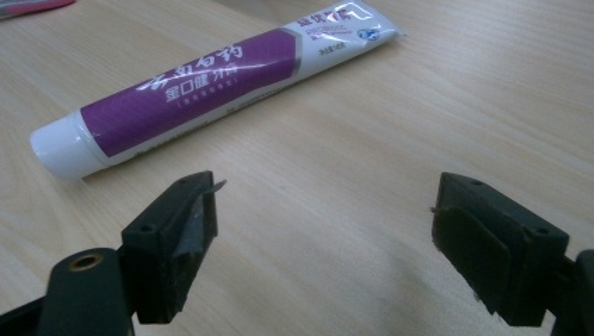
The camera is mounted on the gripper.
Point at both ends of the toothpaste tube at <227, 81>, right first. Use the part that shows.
<394, 9> and <42, 162>
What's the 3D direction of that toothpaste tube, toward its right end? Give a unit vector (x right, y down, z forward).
[0.84, -0.47, 0.28]
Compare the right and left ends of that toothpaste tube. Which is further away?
right
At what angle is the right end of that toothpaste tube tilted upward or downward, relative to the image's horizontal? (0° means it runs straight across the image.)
up by 23°
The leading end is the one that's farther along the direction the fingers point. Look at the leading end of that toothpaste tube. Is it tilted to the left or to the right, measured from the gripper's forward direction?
right
